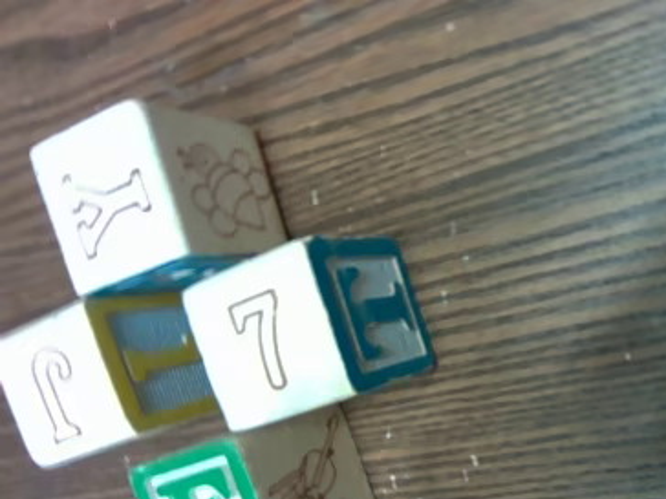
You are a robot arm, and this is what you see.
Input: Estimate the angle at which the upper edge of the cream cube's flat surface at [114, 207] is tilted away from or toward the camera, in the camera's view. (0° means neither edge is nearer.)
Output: 2 degrees away
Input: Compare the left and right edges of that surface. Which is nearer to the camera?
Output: right
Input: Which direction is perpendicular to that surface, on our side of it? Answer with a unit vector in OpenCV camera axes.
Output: x=-0.59, y=0.00, z=-0.81
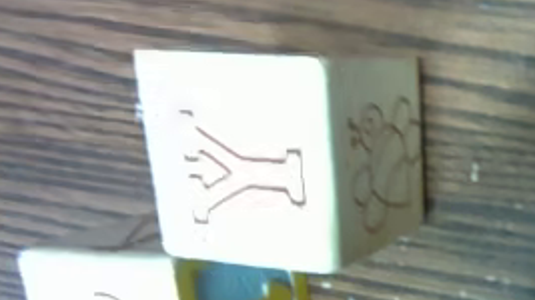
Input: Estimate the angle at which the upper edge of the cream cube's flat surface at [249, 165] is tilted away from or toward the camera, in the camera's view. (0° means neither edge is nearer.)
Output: 12 degrees toward
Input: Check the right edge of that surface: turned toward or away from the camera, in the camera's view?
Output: toward
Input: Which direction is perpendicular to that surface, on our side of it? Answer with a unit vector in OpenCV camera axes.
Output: x=-0.61, y=0.14, z=-0.78
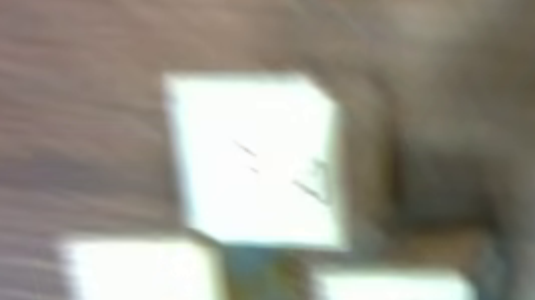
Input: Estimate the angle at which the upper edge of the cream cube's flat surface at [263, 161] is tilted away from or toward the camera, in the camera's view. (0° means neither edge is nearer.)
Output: 12 degrees toward
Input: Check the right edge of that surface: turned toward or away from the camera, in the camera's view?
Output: toward
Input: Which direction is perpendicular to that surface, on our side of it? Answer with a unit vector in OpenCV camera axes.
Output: x=-0.44, y=0.18, z=-0.88
